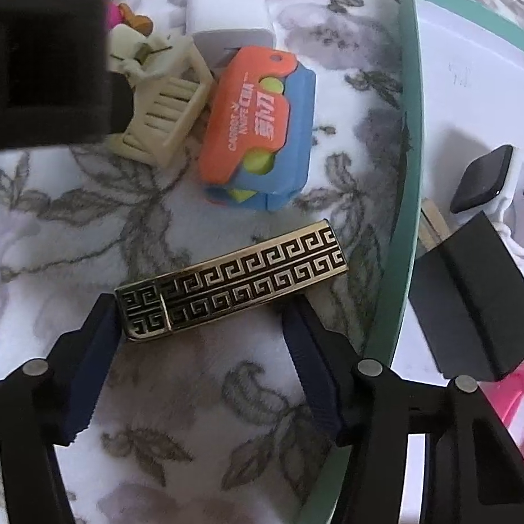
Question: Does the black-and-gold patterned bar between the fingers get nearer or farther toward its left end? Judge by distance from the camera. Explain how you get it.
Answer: Ends: left (x=120, y=321); right (x=338, y=239)
Axis, right to left (right, down, forward): (-0.91, 0.35, -0.24)
Result: nearer

